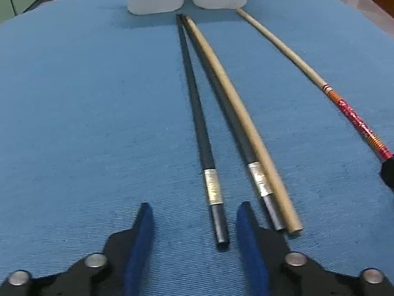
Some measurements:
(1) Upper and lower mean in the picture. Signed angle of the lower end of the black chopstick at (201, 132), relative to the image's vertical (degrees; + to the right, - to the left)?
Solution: 11
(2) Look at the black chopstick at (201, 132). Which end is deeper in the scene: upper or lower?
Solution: The upper end.
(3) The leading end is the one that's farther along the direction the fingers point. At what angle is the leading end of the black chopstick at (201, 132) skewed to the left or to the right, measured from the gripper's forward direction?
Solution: 9 degrees to the left.
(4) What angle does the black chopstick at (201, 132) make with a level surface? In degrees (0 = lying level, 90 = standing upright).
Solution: 0 degrees.
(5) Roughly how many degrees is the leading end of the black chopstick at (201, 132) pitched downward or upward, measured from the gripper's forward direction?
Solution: 35 degrees upward.
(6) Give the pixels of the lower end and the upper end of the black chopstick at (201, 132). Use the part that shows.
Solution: (224, 250) and (177, 15)
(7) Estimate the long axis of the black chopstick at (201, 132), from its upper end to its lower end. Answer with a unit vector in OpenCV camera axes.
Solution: [0.14, 0.78, -0.60]
